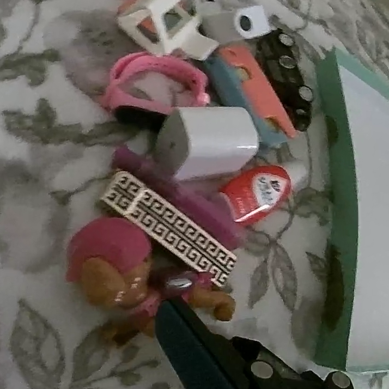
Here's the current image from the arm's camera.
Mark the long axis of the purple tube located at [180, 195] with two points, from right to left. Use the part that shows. [243, 241] and [114, 152]
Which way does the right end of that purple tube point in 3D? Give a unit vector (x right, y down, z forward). (0.82, 0.54, 0.17)
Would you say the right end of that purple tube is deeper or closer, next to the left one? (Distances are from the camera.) deeper
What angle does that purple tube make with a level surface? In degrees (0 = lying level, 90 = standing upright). 2 degrees
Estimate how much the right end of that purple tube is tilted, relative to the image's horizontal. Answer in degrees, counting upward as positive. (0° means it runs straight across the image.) -35
